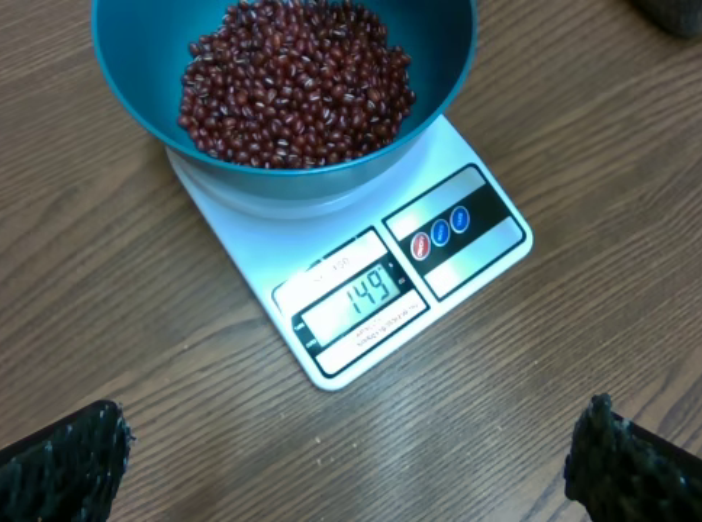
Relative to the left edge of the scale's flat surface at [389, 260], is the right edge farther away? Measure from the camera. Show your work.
Normal (right, down, forward): (0.10, -0.21, -0.97)
Result: Yes
